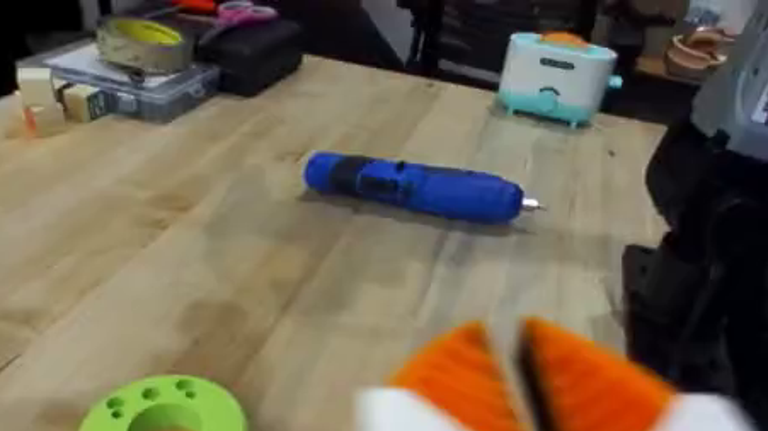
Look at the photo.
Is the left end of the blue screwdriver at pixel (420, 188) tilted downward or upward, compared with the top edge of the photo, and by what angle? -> 11 degrees up
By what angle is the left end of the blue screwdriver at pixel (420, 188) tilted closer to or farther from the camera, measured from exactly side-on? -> 5 degrees farther
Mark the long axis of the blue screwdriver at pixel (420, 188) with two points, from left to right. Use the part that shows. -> (305, 166) and (538, 210)
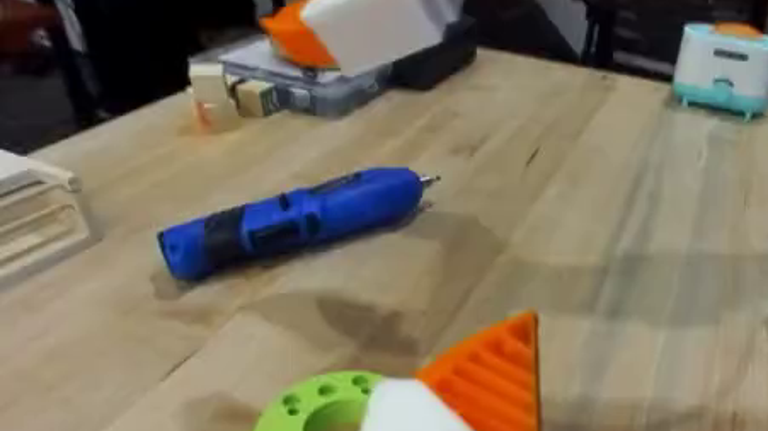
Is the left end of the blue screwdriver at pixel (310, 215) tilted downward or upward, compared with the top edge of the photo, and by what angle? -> 16 degrees down
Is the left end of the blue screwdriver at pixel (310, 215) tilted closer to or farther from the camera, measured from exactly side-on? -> closer
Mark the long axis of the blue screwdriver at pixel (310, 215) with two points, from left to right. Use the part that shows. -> (164, 256) and (439, 179)
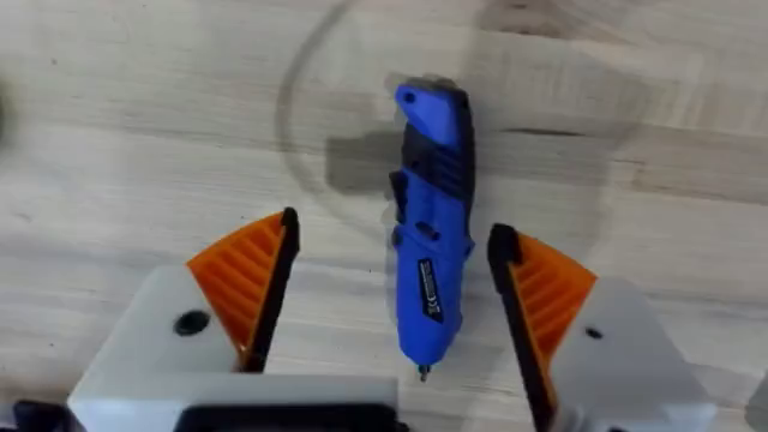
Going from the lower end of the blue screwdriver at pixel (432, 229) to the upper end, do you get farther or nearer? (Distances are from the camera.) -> nearer
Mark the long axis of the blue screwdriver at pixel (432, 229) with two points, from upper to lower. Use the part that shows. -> (440, 82) and (423, 381)
